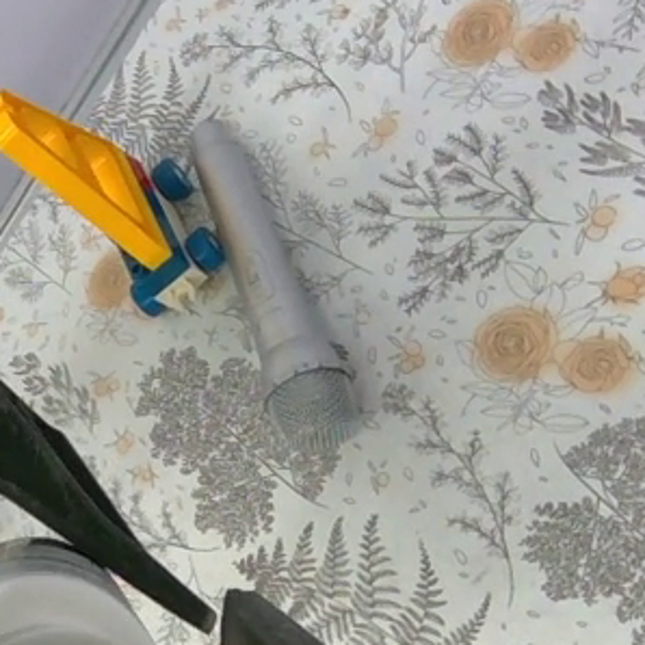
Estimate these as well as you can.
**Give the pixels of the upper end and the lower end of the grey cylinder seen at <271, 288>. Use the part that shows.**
<204, 122> and <334, 448>

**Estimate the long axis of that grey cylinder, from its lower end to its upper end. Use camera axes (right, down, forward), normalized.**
(-0.33, -0.75, 0.57)

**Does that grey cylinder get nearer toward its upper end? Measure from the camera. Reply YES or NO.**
NO

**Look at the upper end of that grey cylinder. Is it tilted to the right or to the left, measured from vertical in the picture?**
to the left

